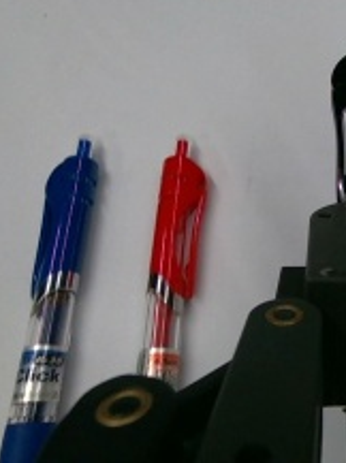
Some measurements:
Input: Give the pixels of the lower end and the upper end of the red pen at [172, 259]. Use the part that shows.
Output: [156, 387] and [189, 140]
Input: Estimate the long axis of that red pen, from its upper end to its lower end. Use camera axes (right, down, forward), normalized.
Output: (-0.12, 0.92, -0.37)
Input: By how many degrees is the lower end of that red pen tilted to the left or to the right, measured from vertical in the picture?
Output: Left by 8 deg
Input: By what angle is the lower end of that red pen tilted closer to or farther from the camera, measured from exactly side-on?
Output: Closer by 19 deg
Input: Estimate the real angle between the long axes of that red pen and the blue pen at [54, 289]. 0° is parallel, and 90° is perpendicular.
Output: 5 deg
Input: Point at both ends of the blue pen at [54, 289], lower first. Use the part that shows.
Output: [25, 462] and [80, 138]
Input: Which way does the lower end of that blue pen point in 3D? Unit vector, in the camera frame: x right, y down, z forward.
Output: (-0.04, 0.91, -0.40)
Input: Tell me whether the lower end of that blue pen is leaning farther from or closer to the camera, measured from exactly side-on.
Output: Closer
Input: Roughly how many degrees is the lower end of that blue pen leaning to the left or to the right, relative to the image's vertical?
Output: Left by 10 deg
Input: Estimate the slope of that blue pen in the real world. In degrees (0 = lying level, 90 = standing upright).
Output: 0 deg
